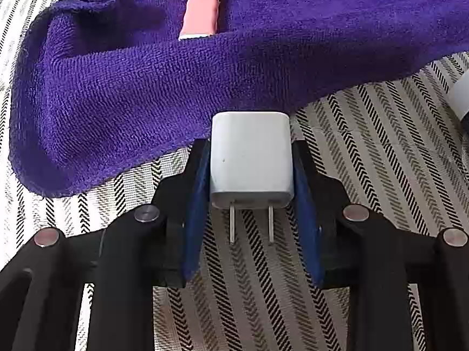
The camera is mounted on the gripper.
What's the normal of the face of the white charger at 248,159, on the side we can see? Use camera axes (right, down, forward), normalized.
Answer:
(-0.05, -0.28, -0.96)
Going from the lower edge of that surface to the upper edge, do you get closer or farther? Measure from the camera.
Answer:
farther
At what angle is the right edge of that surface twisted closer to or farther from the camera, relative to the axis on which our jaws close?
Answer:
1° closer to the camera
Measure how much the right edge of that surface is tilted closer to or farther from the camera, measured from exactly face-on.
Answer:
1° closer to the camera
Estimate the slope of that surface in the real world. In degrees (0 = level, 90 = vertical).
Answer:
3°
